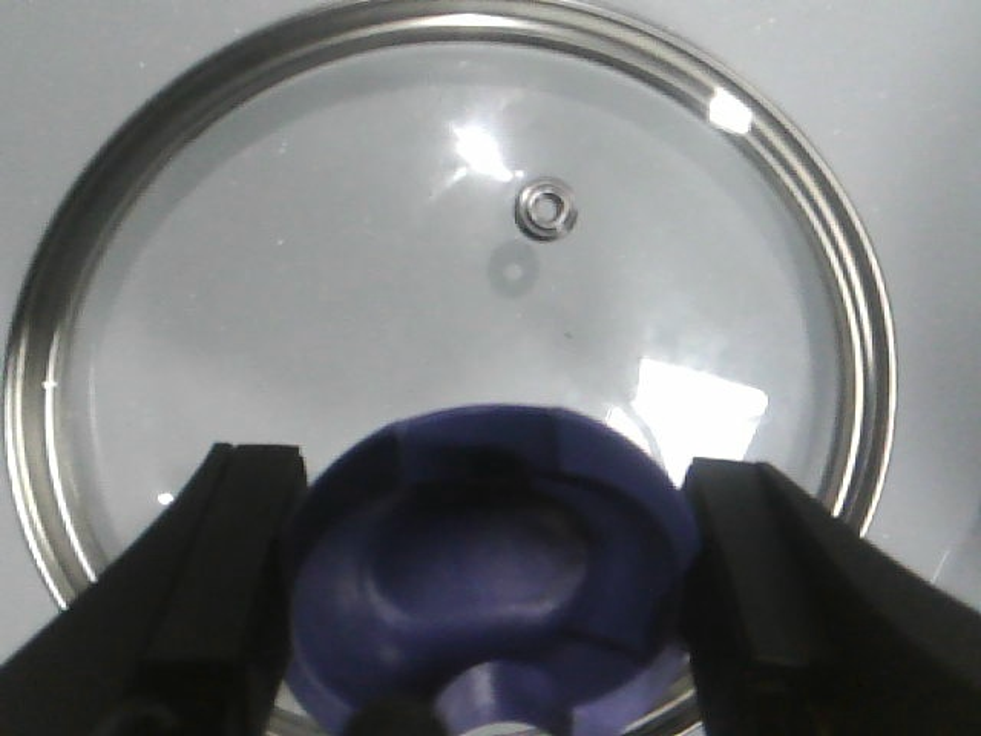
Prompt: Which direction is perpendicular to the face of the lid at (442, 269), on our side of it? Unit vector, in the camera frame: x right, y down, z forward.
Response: x=0.06, y=0.33, z=-0.94

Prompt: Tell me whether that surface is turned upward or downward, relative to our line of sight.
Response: down

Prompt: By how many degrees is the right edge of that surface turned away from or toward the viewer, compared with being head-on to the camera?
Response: 0 degrees

